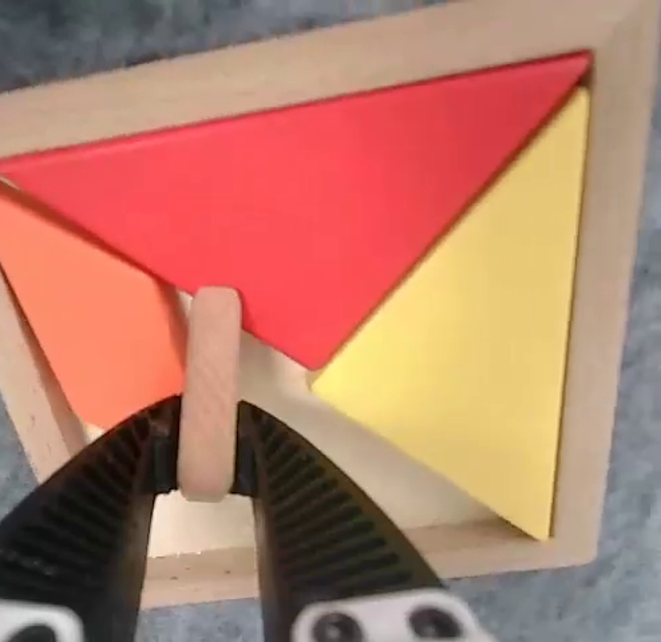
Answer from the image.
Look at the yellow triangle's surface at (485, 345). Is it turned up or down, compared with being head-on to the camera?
Down.
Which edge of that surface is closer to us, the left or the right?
The left edge.
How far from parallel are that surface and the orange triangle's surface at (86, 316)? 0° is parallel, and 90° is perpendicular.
2 deg.
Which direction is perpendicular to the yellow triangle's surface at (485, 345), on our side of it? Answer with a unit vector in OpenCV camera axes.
x=0.17, y=0.47, z=-0.87
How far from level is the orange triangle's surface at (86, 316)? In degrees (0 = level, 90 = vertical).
2 deg.
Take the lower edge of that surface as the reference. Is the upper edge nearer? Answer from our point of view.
Yep.
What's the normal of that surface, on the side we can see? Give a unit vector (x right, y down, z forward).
x=0.18, y=0.49, z=-0.85
